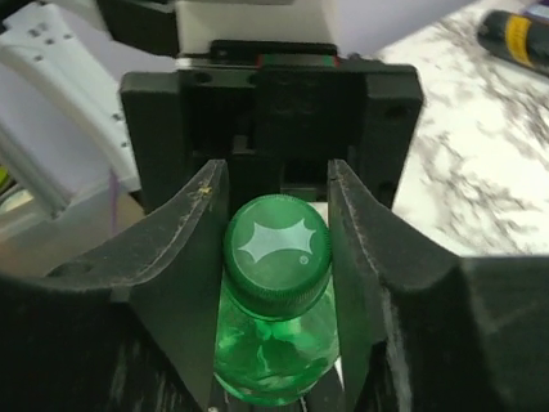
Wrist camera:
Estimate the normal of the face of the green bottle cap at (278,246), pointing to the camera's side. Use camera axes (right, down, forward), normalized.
x=-0.05, y=-0.42, z=-0.91
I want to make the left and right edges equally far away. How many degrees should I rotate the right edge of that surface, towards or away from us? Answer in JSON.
{"turn": "away", "degrees": 3}
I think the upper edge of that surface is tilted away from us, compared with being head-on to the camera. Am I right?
yes
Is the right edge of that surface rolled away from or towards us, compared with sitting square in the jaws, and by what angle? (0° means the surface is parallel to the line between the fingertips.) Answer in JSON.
{"direction": "none", "degrees": 0}
